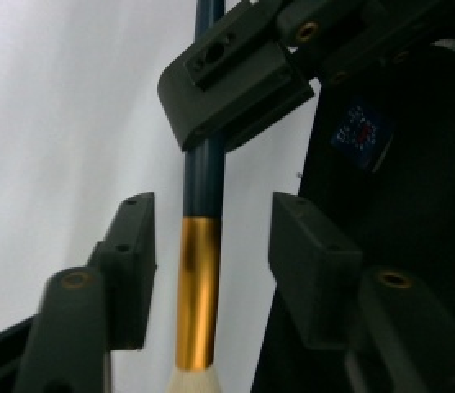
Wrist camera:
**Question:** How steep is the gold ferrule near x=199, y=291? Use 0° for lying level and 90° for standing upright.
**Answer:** 4°

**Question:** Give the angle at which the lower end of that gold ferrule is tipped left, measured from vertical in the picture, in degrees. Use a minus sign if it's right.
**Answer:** 3

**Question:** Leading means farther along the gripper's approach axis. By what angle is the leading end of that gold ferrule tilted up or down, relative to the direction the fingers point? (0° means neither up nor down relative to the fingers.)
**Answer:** 72° up

